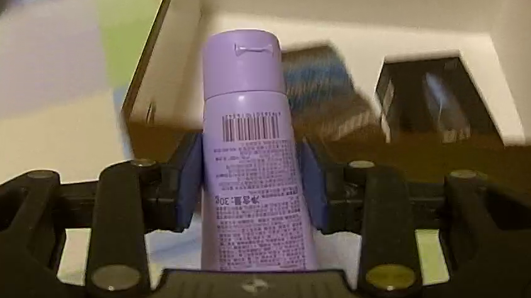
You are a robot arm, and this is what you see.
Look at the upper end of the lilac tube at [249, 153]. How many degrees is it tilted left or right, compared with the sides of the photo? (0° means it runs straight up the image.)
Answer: Left by 6 deg.
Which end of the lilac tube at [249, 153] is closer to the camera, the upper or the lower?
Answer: Lower.
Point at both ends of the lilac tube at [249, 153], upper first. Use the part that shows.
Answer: [237, 29] and [263, 276]
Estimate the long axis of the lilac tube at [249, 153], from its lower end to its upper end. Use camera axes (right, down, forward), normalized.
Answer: (-0.11, -0.94, 0.33)
